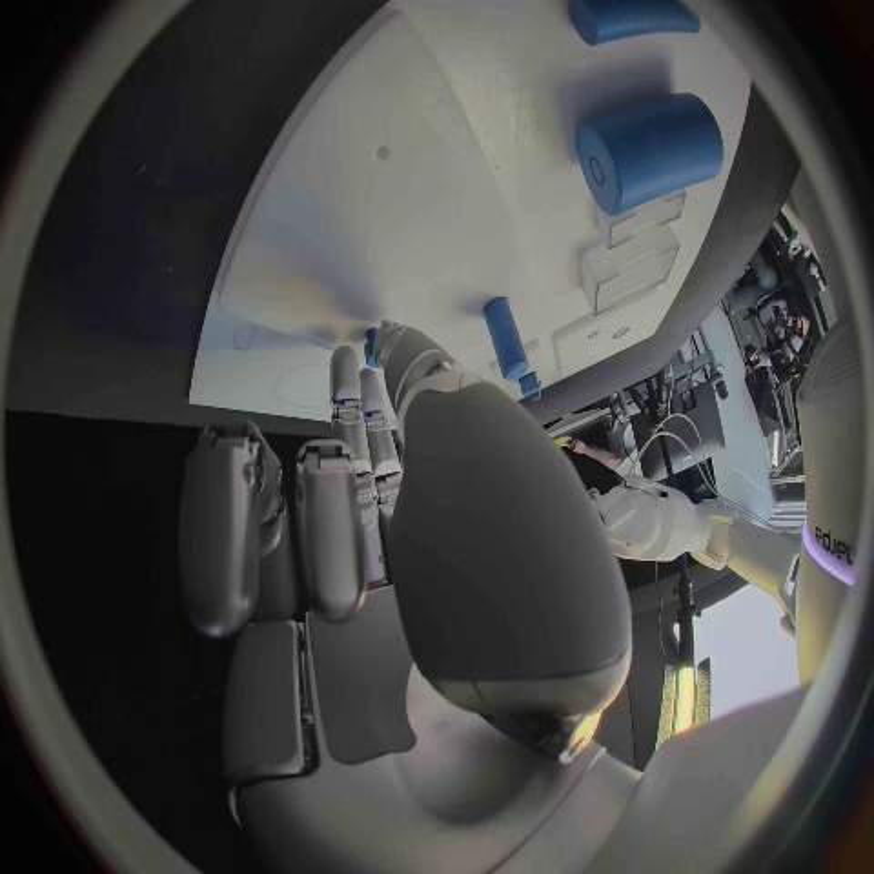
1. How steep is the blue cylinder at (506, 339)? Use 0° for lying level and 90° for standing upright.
87 degrees.
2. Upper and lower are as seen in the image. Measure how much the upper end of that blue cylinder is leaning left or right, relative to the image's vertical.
Left by 18 degrees.
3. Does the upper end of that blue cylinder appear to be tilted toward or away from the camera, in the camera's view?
Away from the camera.
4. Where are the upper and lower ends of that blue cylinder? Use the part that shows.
(493, 300) and (518, 378)
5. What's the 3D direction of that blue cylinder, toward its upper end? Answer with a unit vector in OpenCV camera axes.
(-0.22, -0.94, 0.27)
